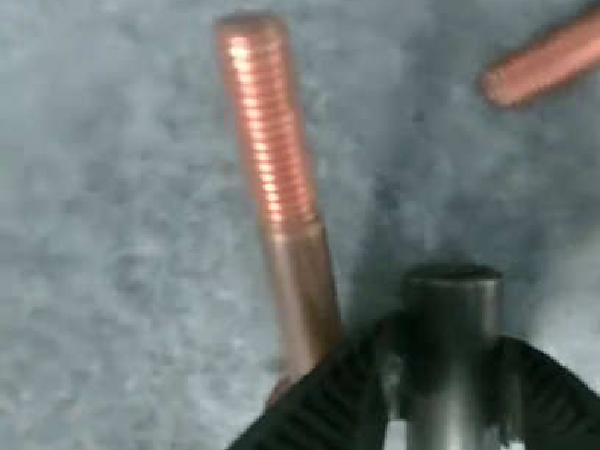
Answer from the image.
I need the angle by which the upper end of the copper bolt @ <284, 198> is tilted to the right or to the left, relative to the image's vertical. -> 12 degrees left
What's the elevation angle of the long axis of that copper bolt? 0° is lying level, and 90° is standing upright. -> 9 degrees
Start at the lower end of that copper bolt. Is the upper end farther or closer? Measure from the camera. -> closer
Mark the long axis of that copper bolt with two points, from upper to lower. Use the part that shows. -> <246, 14> and <320, 374>
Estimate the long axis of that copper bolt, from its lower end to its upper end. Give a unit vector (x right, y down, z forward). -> (-0.18, -0.94, -0.30)
